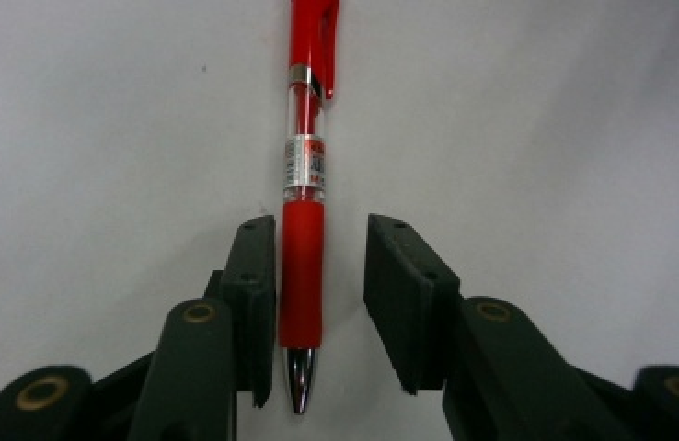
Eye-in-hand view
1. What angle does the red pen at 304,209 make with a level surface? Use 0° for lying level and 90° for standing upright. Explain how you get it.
Ends: lower 297,412; upper 311,0
Axis, upper to lower (right, down, forward): (-0.01, 0.97, -0.26)
Up: (0.20, -0.25, -0.95)
Result: 0°
